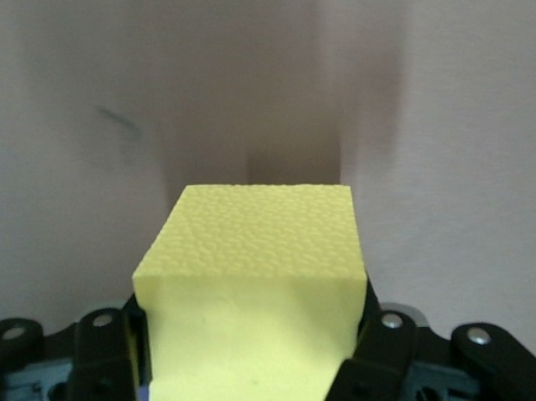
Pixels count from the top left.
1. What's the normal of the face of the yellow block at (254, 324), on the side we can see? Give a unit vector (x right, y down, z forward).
[-0.07, 0.37, -0.92]
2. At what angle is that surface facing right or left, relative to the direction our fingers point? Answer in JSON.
{"direction": "left", "degrees": 1}
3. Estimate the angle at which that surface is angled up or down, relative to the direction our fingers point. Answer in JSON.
{"direction": "down", "degrees": 7}
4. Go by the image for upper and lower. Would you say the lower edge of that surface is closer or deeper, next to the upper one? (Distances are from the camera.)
deeper
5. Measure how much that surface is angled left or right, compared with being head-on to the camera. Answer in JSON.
{"direction": "left", "degrees": 6}
